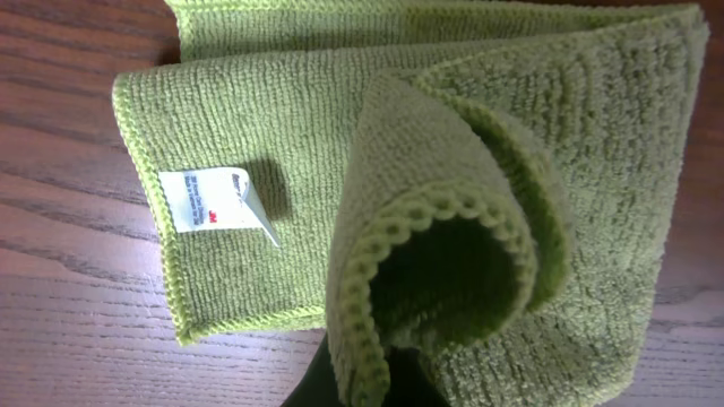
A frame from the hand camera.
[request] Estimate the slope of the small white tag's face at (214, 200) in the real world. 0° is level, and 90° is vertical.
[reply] 4°
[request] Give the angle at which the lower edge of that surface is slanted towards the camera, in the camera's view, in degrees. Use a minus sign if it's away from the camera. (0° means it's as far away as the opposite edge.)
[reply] -24
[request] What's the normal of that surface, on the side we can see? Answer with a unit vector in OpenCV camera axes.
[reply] x=0.11, y=0.40, z=-0.91
